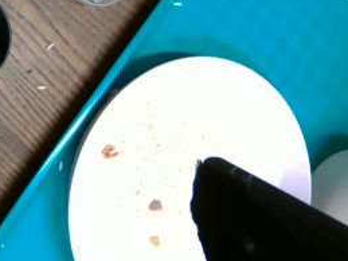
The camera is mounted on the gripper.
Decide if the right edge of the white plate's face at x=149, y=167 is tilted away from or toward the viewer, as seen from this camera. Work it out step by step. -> Normal (right, down, forward): [0.61, 0.22, -0.77]
Result: away
